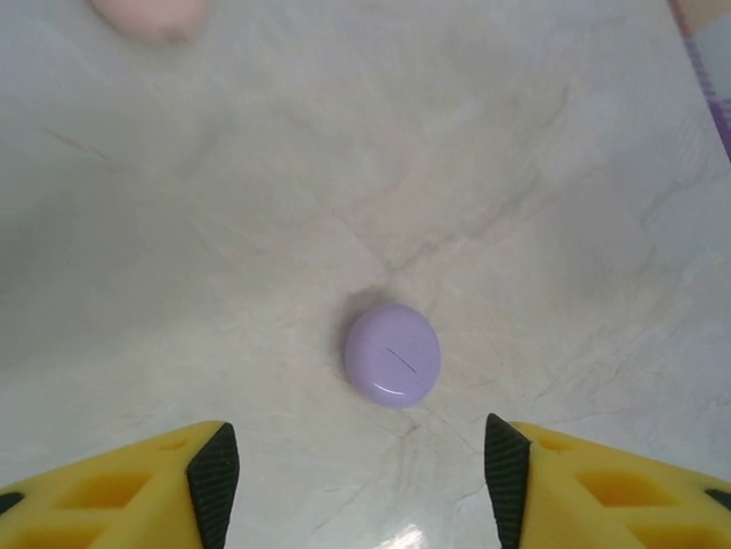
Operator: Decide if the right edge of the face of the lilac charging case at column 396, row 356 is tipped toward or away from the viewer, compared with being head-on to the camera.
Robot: away
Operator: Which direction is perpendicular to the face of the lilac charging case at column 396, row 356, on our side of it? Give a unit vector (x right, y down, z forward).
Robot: (0.42, -0.27, -0.87)
